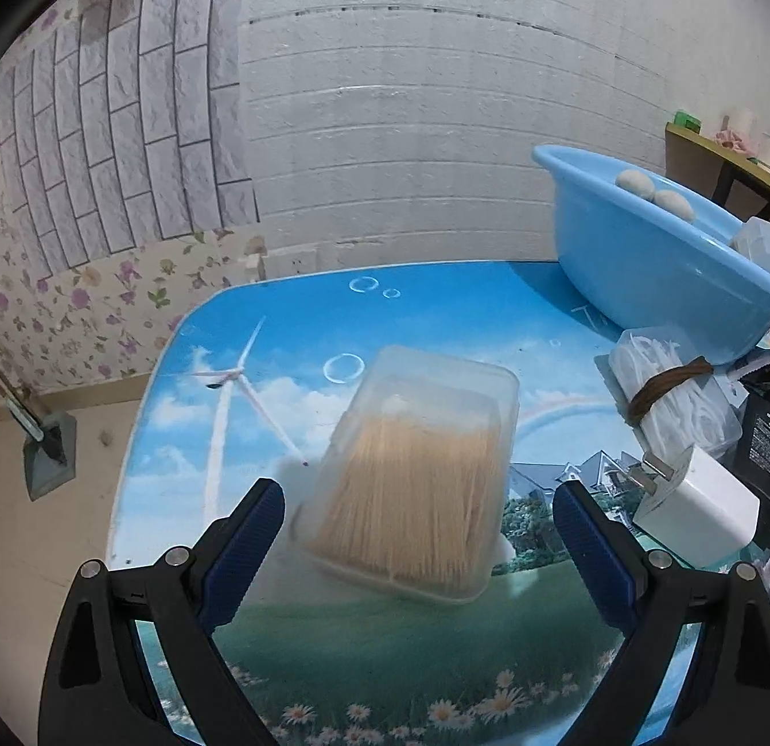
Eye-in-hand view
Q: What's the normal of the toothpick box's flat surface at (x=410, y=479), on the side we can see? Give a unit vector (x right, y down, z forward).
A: (-0.04, -0.70, -0.71)
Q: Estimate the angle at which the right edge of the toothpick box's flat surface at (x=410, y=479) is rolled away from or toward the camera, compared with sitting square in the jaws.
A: away by 1 deg
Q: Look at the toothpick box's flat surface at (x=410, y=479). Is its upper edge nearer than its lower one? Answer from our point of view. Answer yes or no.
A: no
